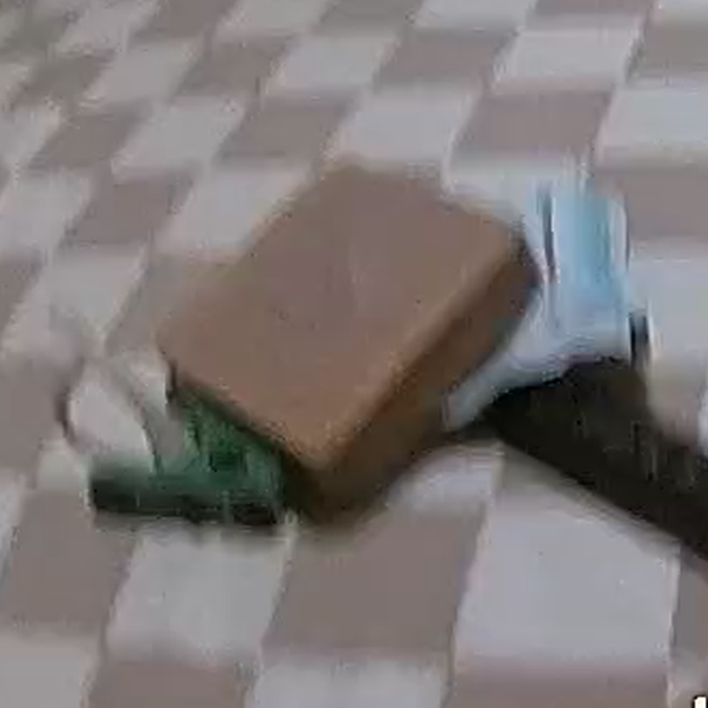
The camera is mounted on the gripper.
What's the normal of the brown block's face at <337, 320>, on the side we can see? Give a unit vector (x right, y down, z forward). x=-0.44, y=-0.65, z=-0.62
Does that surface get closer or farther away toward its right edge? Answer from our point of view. closer
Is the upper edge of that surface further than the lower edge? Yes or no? yes
